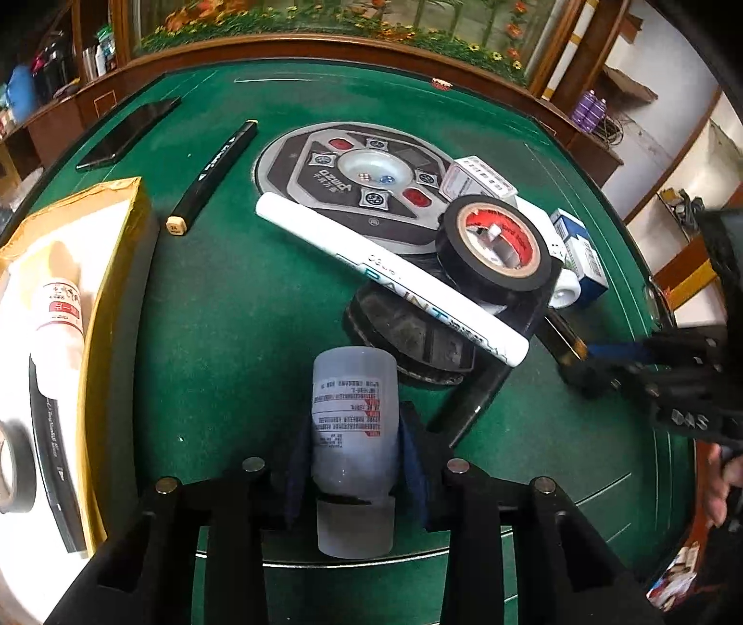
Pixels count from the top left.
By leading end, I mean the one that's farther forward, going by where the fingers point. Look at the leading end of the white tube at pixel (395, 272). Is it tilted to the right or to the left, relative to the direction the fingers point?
Left

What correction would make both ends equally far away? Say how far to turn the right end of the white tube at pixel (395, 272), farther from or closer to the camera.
Turn it 8° farther from the camera

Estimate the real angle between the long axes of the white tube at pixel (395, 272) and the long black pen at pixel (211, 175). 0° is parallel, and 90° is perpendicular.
64°

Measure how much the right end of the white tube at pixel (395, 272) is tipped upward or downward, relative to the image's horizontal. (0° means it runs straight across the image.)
31° down

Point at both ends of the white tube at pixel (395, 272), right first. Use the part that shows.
(524, 358) and (258, 199)

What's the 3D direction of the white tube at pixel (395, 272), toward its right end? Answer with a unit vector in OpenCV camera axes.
(0.84, 0.52, -0.10)

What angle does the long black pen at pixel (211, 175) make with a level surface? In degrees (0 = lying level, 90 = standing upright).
2°

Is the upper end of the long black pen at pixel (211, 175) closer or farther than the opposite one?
Farther

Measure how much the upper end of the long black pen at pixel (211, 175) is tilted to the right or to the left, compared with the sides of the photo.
36° right

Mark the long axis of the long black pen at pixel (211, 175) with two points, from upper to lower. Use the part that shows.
(255, 120) and (173, 234)

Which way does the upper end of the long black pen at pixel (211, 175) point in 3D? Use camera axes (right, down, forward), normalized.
(0.09, -0.87, 0.49)

